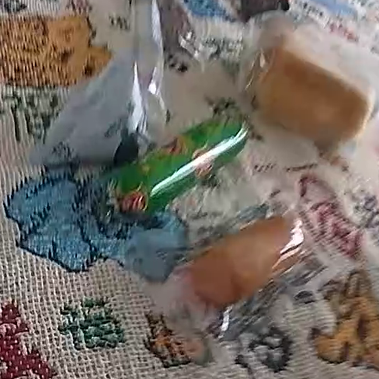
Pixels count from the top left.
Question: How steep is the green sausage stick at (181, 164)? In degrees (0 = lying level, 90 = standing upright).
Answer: 7°

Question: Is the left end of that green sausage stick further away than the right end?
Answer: no

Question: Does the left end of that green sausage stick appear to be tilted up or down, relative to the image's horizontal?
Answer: down

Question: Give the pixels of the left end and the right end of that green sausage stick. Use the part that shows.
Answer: (116, 205) and (247, 123)

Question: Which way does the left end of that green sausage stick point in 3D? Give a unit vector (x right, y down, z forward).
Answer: (-0.66, 0.45, -0.60)

